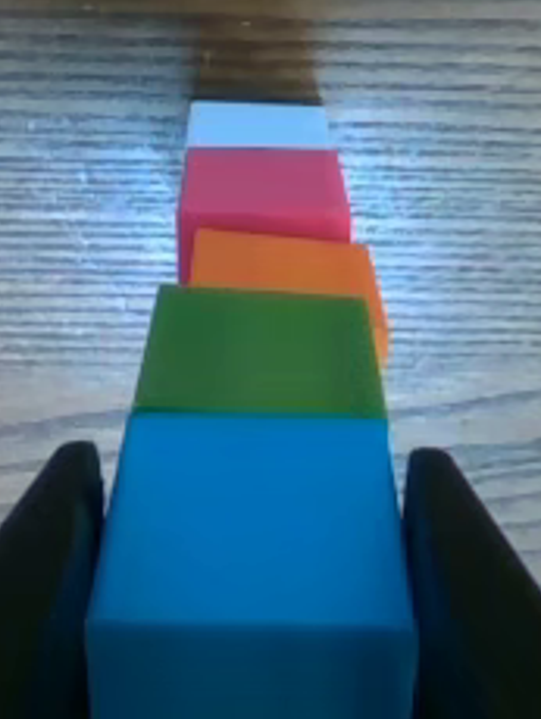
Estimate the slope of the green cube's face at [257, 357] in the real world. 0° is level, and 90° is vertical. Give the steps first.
Normal (right, down, forward): (0.01, -0.80, -0.60)
Up: (0.04, 0.52, -0.86)
Result: 84 degrees
